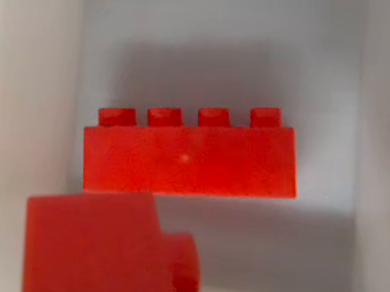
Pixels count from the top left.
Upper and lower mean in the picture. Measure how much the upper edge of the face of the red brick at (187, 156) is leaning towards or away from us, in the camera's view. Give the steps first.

Normal (right, down, forward): x=-0.05, y=0.08, z=-1.00
Result: 5° towards

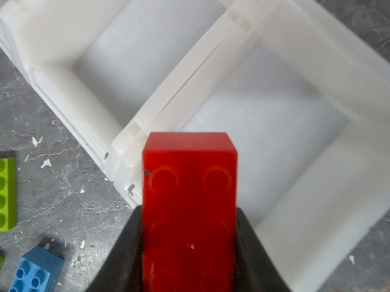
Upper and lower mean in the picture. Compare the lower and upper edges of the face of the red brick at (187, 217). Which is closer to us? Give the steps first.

Normal (right, down, forward): x=0.02, y=0.28, z=-0.96
Result: Upper

